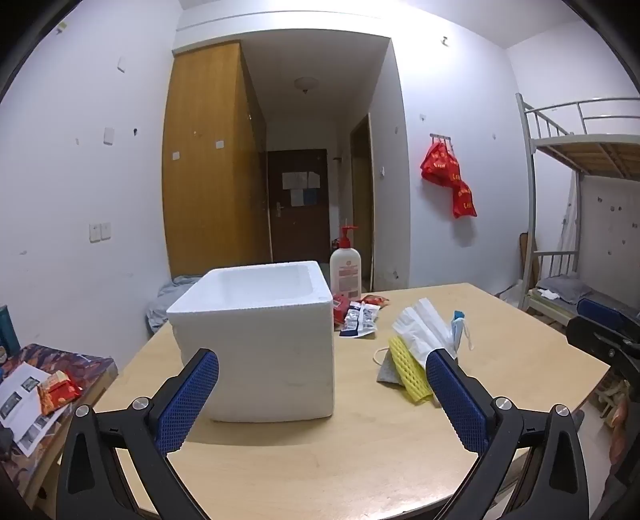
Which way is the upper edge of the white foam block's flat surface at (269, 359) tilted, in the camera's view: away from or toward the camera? Toward the camera.
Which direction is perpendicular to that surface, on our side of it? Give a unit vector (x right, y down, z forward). x=0.09, y=0.21, z=-0.97
